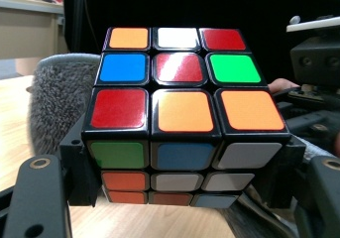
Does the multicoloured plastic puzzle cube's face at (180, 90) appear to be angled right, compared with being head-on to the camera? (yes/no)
yes
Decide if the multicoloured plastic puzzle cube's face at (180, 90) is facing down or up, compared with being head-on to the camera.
up
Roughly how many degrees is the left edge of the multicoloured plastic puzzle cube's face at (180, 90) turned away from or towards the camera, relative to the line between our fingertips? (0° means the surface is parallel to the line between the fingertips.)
0 degrees
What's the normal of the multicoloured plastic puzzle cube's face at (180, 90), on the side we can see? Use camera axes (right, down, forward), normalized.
(0.08, -0.58, -0.81)
